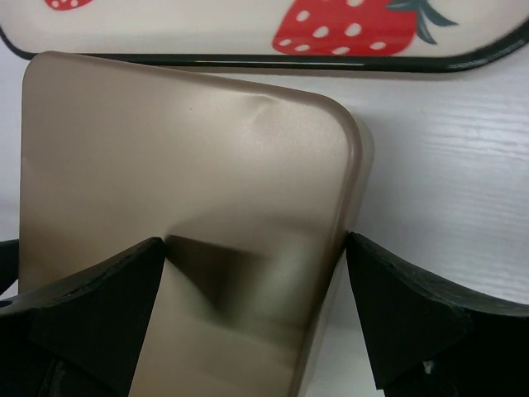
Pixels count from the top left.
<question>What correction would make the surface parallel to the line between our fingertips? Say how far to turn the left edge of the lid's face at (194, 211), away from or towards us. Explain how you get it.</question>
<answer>Normal (right, down, forward): x=-0.37, y=0.11, z=-0.92
Line between the fingertips: x=1.00, y=-0.01, z=-0.01
Result: turn it 21 deg towards us</answer>
